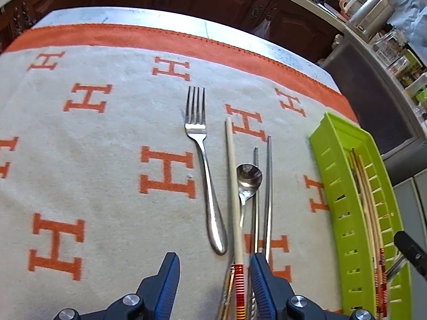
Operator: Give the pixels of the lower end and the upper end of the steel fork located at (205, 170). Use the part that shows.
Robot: (221, 254) and (188, 86)
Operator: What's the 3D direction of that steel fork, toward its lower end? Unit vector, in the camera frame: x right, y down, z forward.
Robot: (0.19, 0.85, -0.48)
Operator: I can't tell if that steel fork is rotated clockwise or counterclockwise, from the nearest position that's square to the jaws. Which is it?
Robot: Counterclockwise
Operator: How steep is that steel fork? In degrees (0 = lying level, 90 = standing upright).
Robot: 0 deg
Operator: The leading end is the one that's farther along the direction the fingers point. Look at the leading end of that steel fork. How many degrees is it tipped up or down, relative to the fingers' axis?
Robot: Up by 56 deg
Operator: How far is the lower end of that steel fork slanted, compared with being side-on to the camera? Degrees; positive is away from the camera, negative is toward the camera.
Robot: -32
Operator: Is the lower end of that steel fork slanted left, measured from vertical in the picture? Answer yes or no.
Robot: No
